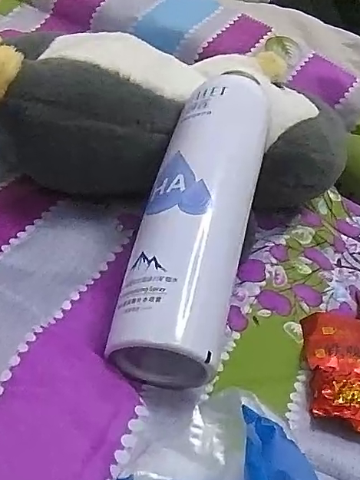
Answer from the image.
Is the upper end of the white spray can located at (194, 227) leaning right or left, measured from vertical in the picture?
right

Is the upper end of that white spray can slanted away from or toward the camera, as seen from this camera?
away

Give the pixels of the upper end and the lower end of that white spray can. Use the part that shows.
(238, 72) and (161, 386)

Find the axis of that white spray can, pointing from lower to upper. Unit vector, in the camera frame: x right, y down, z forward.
(0.18, -0.81, 0.56)

